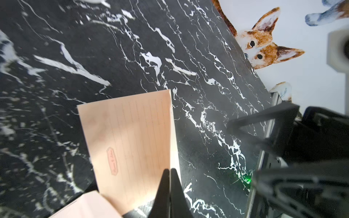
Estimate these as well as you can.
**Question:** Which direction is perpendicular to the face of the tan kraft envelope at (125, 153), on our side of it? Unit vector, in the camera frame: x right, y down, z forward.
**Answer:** [0.50, -0.12, -0.86]

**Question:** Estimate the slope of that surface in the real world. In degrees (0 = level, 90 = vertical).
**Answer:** 1 deg.

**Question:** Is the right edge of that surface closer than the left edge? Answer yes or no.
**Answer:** No.

